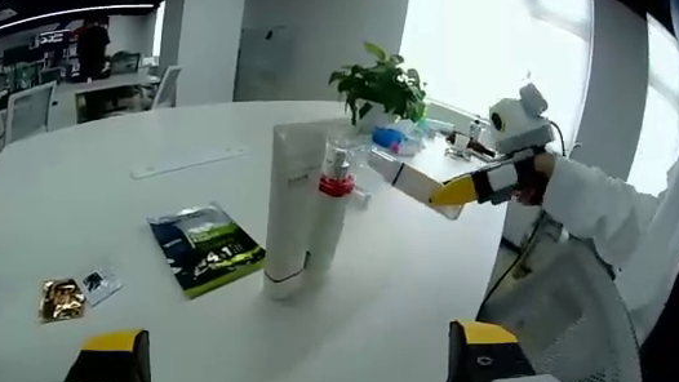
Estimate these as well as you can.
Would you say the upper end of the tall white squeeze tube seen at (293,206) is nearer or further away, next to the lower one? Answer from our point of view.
Nearer

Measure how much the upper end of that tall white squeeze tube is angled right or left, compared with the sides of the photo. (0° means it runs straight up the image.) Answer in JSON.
{"direction": "right", "degrees": 8}

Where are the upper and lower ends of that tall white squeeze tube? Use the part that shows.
(305,112) and (280,299)

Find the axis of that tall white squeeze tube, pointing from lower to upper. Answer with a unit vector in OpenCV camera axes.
x=0.19, y=-0.90, z=-0.40

